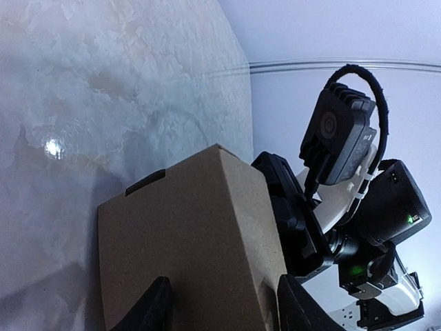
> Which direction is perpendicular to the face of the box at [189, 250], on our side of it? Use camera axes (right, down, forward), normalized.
(-0.49, -0.28, -0.83)
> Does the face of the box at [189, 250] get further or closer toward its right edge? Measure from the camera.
closer
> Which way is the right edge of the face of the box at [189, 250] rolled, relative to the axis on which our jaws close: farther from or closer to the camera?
closer to the camera
